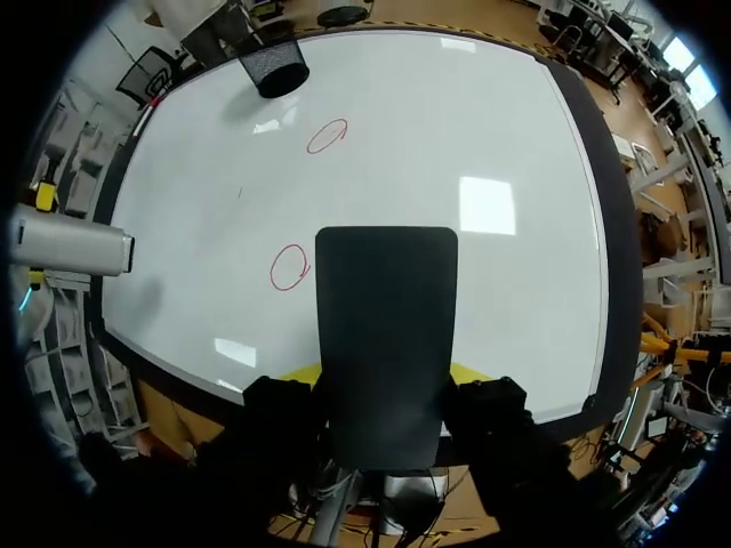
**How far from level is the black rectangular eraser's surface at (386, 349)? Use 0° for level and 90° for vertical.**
10 degrees

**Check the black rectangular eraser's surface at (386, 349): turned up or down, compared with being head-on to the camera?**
Down

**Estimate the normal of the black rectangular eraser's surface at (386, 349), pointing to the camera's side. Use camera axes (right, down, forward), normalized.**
x=-0.07, y=0.08, z=-0.99

